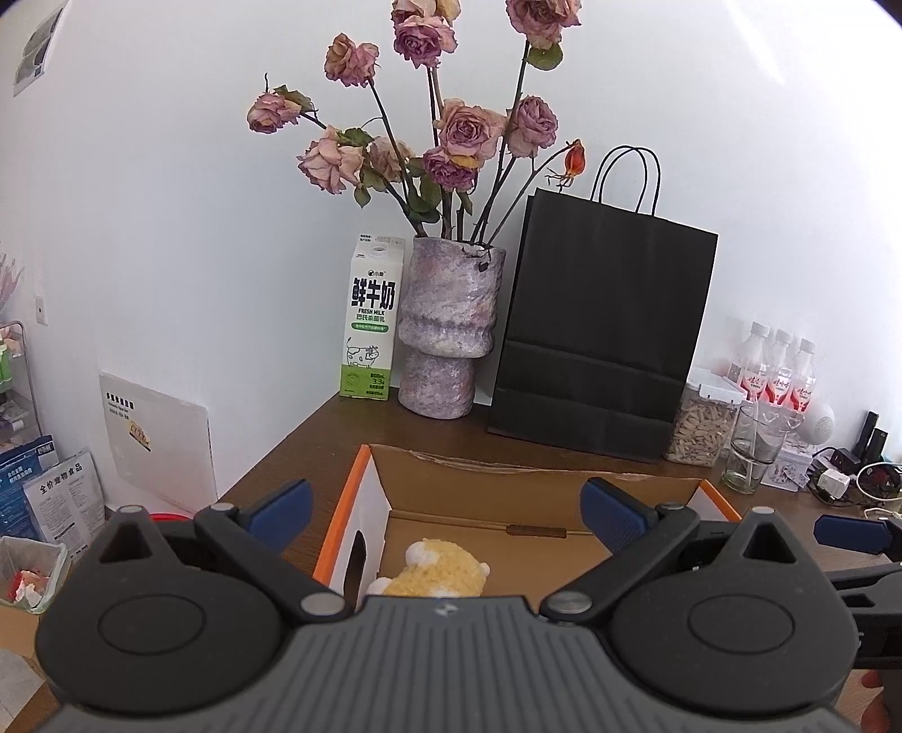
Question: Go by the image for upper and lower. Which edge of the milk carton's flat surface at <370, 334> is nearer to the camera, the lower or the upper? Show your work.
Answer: Normal (right, down, forward): x=0.09, y=0.29, z=-0.95
Result: The upper edge.

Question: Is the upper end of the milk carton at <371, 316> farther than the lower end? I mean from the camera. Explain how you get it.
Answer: Ends: upper <380, 235>; lower <365, 398>
Axis, lower to upper (right, down, forward): x=0.13, y=-0.96, z=-0.26
Result: No.

